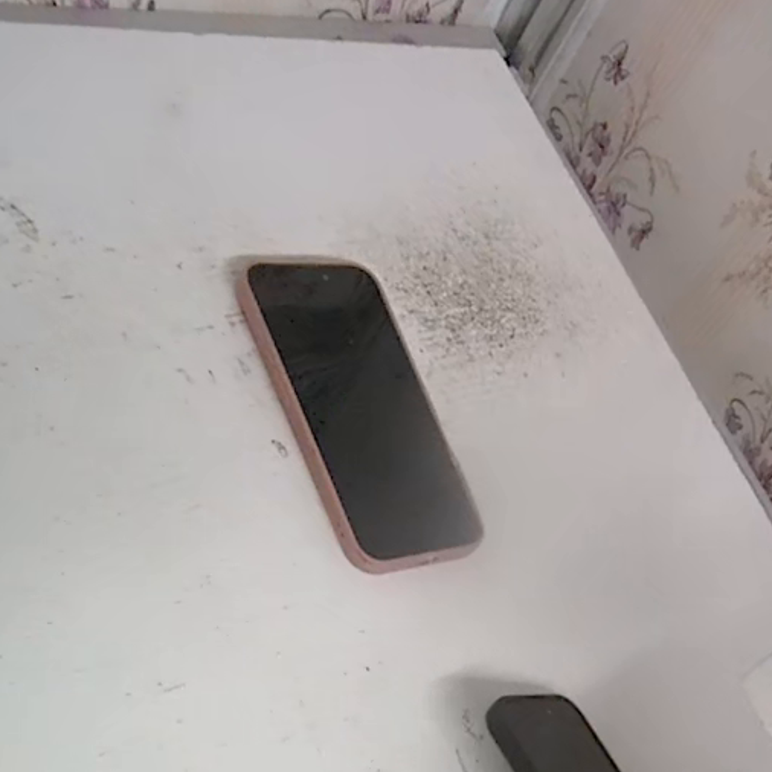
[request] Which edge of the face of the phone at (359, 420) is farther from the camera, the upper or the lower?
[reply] The upper edge.
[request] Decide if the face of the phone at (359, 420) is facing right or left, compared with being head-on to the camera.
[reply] Right.
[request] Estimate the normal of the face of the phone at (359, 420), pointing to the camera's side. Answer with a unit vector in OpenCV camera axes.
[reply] x=0.41, y=-0.59, z=-0.70
